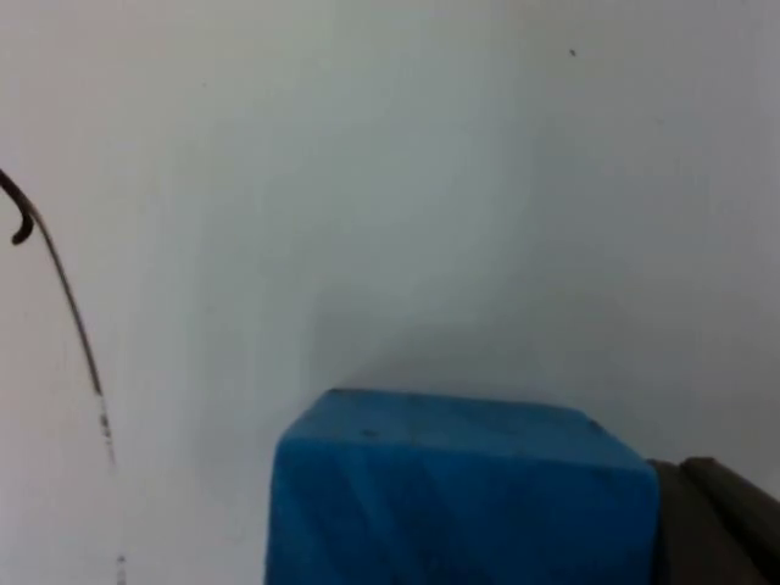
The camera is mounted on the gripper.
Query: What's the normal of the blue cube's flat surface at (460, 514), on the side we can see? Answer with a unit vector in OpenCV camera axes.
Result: [-0.07, -0.10, -0.99]
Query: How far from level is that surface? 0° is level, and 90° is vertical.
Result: 5°
